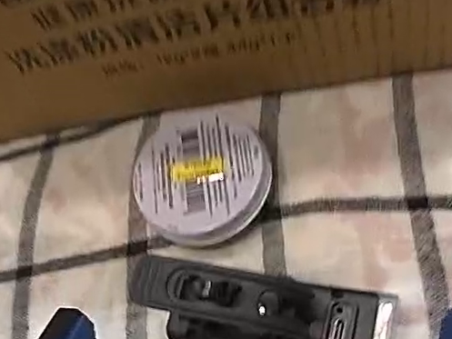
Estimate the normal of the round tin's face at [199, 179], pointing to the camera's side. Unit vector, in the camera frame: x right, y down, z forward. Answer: x=-0.28, y=-0.42, z=-0.86
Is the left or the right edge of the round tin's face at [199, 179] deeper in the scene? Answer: The left edge
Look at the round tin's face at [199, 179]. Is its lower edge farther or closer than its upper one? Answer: Closer
